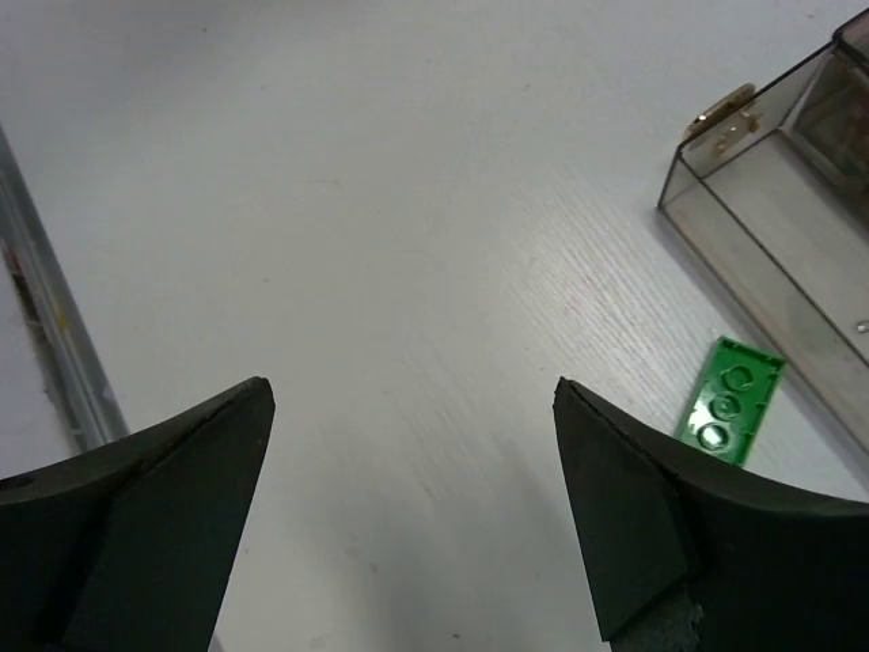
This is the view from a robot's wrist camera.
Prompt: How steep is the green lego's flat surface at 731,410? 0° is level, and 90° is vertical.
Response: 7°

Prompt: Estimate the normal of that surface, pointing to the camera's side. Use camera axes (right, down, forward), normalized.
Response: (-0.36, -0.20, -0.91)

